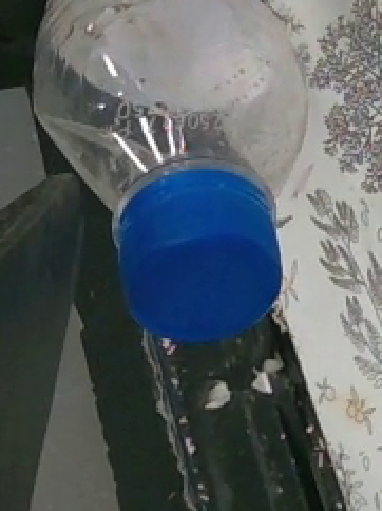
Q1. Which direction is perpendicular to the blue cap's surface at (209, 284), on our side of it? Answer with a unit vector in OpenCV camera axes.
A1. (0.03, 0.64, -0.77)

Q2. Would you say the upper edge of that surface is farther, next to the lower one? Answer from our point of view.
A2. no

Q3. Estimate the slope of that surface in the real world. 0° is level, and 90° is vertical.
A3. 60°

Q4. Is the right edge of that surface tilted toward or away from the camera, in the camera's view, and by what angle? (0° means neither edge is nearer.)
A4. 4° away

